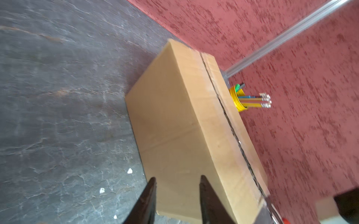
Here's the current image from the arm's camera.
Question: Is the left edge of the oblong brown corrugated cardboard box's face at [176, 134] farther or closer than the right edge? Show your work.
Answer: Normal (right, down, forward): x=-0.69, y=0.10, z=-0.71
Result: Farther

